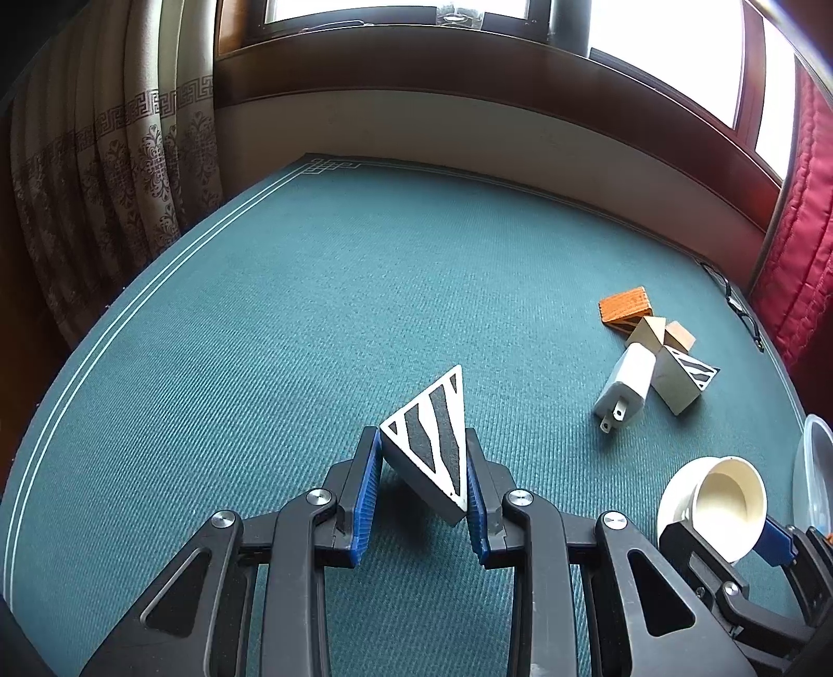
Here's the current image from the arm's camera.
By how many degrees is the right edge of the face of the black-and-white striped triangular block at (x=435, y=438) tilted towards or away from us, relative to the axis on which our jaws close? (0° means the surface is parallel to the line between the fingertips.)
Away by 2 degrees
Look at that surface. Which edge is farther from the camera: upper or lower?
Upper
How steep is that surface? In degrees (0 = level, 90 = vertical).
3 degrees
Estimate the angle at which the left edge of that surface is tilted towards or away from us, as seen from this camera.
Towards by 6 degrees
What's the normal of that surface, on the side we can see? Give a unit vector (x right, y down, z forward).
(0.05, -0.68, -0.73)
